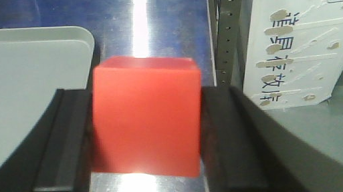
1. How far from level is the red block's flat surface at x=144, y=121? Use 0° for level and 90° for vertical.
48°.
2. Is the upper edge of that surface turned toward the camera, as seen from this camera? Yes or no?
Yes.
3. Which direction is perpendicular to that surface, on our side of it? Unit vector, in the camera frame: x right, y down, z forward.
[0.04, 0.31, -0.95]
